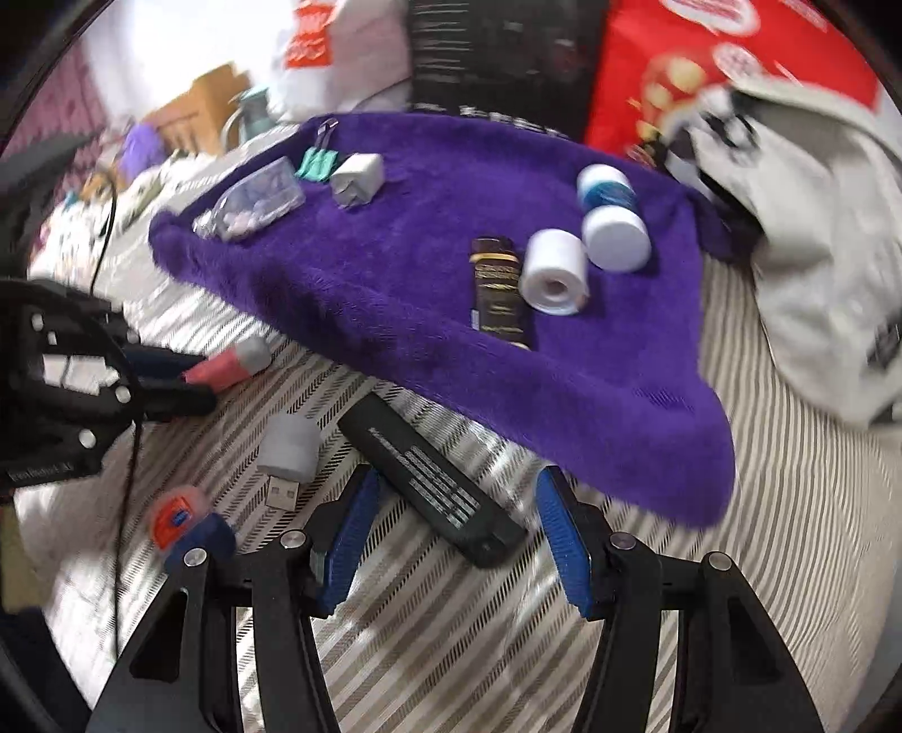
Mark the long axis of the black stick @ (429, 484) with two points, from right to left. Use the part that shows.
(512, 556) and (350, 407)
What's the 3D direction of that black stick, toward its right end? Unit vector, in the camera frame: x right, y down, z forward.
[0.73, 0.57, -0.38]
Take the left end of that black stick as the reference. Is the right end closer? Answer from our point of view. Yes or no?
Yes.
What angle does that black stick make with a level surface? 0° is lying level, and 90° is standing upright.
1°.
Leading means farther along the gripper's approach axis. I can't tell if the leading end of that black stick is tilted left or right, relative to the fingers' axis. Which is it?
Left.
